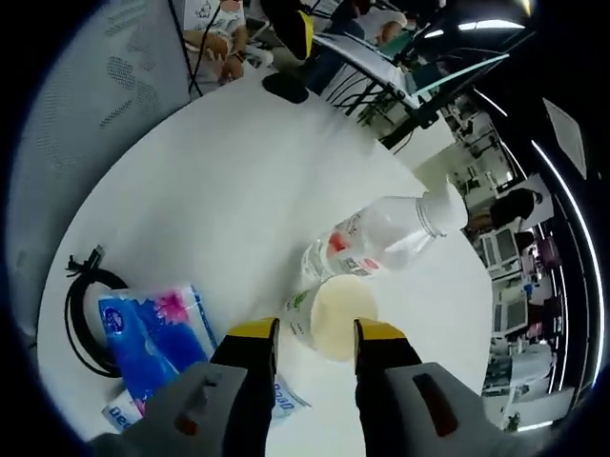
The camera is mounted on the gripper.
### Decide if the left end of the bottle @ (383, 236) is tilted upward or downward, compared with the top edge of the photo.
Downward

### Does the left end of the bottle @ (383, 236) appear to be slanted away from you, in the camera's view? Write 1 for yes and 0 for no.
1

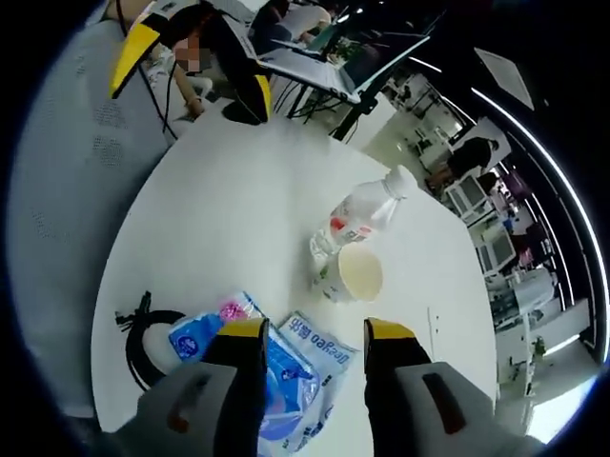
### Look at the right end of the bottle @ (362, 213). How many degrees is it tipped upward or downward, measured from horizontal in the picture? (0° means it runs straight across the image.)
38 deg upward

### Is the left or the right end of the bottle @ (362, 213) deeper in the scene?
The left end

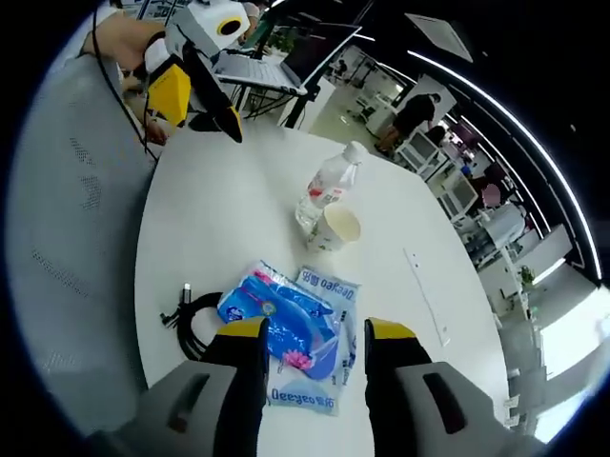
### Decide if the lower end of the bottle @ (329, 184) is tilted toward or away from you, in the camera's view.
Away from me

